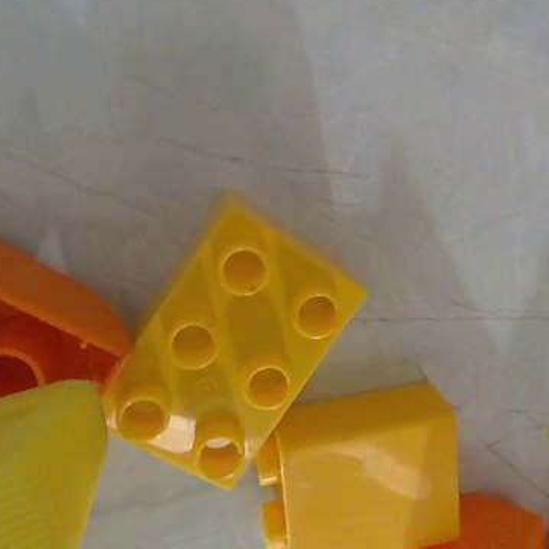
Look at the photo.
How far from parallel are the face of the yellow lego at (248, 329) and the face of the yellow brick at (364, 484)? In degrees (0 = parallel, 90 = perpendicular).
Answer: 5 degrees
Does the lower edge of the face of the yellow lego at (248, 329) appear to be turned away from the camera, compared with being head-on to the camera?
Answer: Yep
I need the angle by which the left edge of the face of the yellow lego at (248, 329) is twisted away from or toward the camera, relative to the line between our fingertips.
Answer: 8 degrees toward
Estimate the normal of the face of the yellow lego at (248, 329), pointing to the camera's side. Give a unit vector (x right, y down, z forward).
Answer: x=0.06, y=0.35, z=-0.94
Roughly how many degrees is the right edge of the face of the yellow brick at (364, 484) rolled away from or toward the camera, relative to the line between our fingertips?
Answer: 11 degrees away
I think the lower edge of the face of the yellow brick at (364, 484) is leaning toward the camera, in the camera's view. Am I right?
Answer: Nope
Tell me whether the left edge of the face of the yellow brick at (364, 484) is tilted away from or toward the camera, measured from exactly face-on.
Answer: Toward
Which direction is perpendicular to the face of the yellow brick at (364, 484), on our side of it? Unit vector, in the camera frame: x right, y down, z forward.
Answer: x=0.11, y=0.28, z=-0.95
